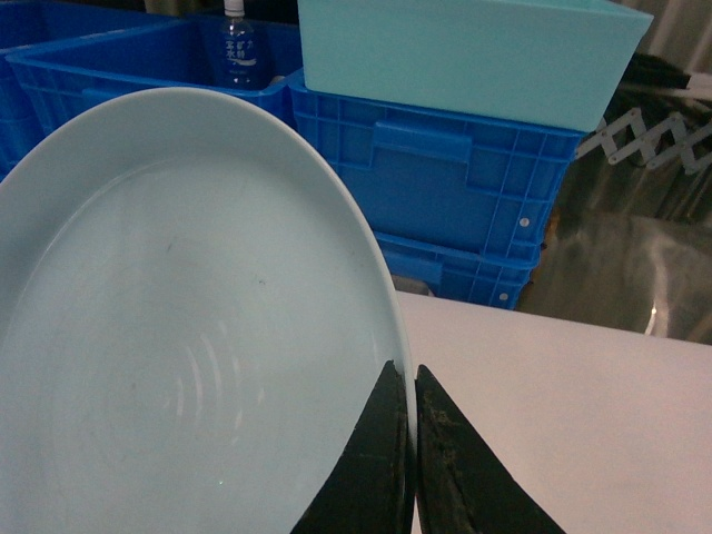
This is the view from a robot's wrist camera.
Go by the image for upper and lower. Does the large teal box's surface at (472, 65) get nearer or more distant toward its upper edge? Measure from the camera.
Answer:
Nearer
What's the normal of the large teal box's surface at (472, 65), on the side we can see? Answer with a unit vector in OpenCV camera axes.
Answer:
[-0.24, 0.59, -0.77]
